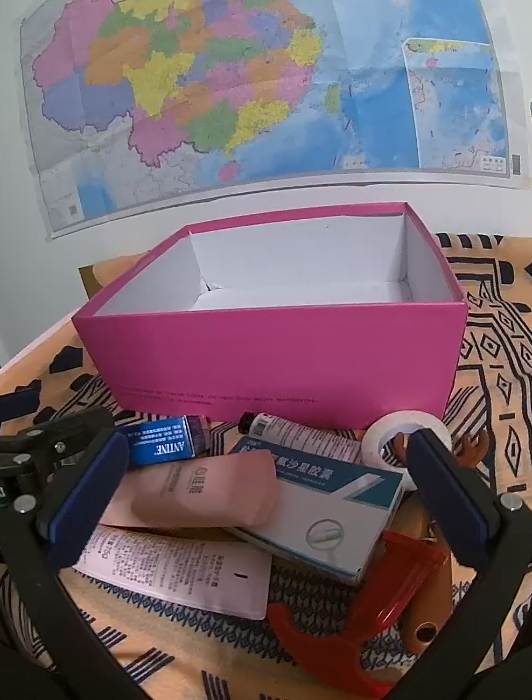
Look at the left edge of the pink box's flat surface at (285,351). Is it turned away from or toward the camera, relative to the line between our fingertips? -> away
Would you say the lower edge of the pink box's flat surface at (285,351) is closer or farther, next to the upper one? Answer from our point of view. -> farther
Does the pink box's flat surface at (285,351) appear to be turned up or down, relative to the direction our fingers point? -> down
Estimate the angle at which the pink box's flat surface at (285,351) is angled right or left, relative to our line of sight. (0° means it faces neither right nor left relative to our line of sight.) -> 14 degrees left
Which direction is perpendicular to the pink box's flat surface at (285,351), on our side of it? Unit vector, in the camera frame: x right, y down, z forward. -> (-0.24, 0.61, -0.76)
